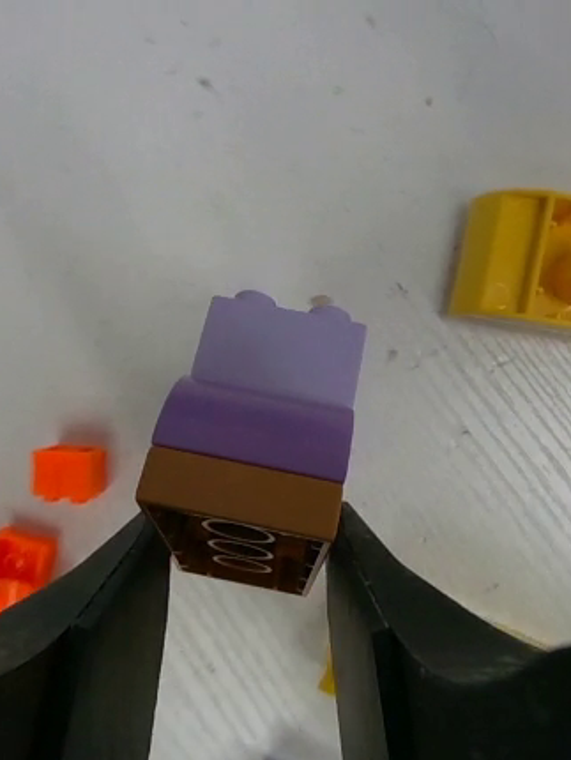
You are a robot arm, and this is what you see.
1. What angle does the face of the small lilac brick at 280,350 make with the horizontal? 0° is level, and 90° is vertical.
24 deg
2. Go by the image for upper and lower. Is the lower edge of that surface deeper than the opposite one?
no
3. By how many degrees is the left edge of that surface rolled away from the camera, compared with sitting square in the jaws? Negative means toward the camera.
-4
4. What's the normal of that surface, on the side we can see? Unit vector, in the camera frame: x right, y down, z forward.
[0.07, -0.40, -0.91]
